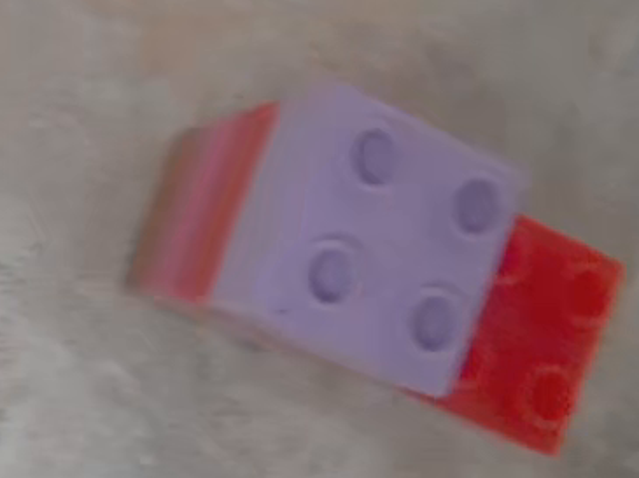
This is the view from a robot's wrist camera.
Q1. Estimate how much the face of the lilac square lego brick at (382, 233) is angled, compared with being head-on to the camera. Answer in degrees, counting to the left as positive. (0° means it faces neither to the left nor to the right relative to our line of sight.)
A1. -28

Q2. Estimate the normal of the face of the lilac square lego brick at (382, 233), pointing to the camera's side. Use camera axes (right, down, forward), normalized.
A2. [0.42, 0.01, -0.91]

